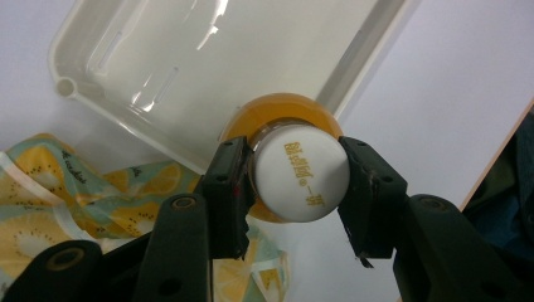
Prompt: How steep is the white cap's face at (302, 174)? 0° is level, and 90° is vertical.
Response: 3 deg

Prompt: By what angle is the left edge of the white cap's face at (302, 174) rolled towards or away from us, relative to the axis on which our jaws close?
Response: 3 deg towards

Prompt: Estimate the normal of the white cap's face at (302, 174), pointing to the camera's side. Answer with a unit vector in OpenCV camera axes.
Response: (0.05, 0.05, -1.00)

